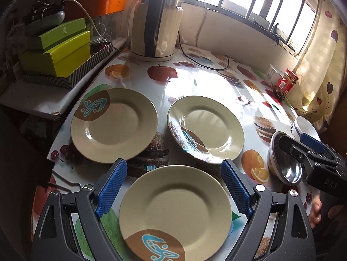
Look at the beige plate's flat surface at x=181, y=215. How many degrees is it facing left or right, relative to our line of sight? Right by 14 deg.
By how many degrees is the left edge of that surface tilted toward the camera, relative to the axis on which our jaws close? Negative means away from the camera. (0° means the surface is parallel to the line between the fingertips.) 10
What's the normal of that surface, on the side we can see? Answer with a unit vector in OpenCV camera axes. x=0.19, y=-0.54, z=-0.82
